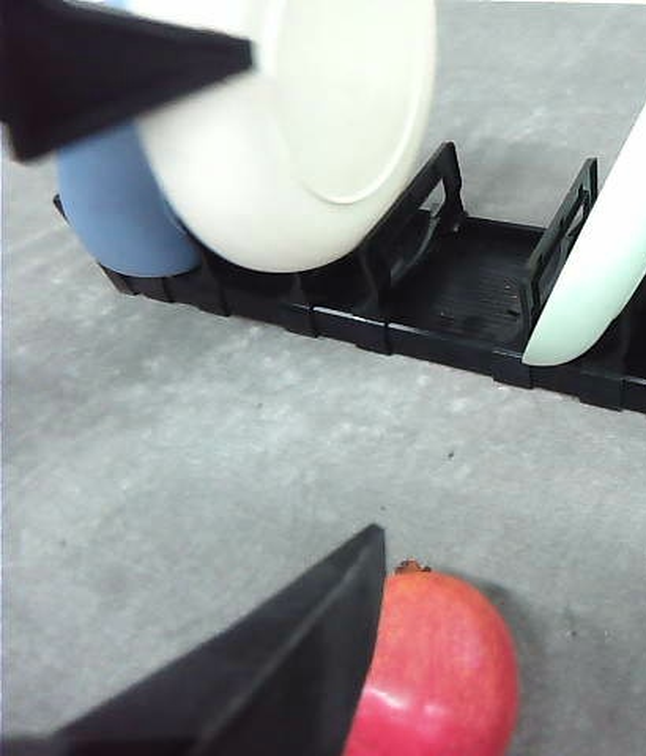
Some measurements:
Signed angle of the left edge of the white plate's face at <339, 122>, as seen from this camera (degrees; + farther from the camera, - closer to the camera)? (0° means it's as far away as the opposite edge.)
-46
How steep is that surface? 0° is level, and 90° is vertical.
87°.
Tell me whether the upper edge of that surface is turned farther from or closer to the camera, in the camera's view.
Closer to the camera.
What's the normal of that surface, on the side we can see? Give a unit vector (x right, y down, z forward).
[0.71, 0.36, -0.61]
